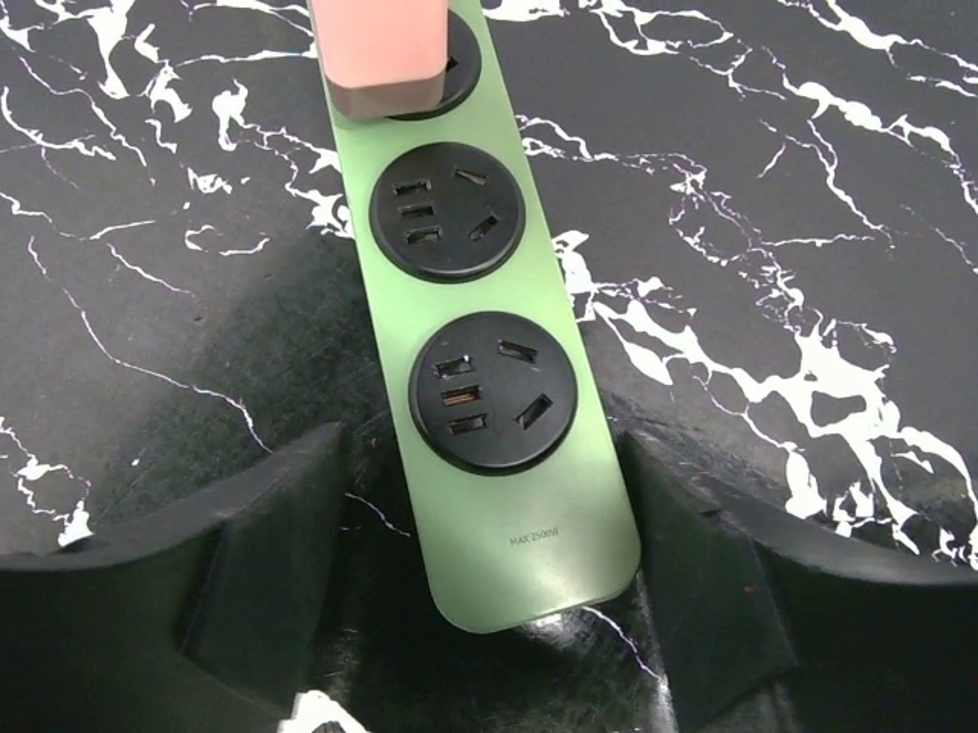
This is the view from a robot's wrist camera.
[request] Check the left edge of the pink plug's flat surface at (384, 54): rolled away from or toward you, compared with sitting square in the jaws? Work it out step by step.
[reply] Normal (right, down, forward): (0.19, 0.91, -0.36)
Line between the fingertips: (1.00, 0.01, 0.00)
Result: Toward.
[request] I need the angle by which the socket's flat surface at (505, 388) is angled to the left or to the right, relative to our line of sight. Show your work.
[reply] Normal (right, down, forward): (0.05, -0.27, -0.96)
Result: 5° right.
